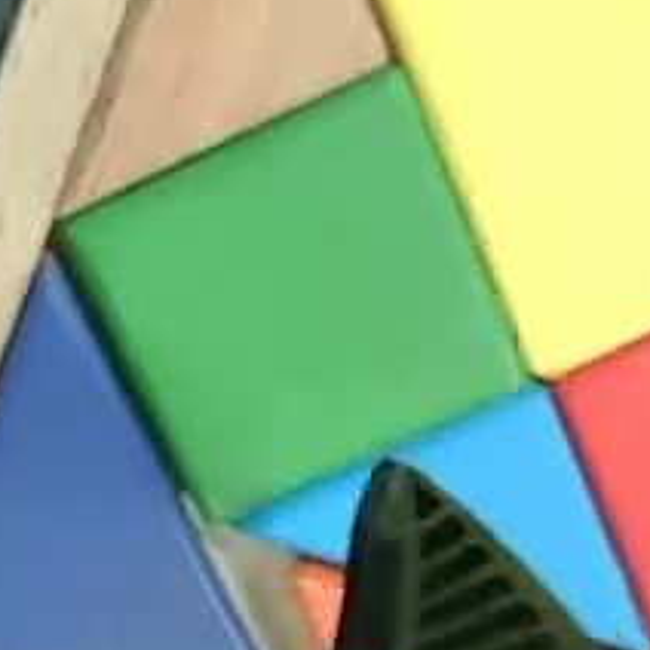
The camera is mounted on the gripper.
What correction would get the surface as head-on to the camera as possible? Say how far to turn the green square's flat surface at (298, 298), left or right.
turn it 12 deg left
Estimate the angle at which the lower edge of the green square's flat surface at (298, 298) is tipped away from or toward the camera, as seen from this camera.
17 deg away
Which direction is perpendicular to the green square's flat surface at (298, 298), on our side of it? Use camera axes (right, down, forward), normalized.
(0.21, 0.31, -0.93)
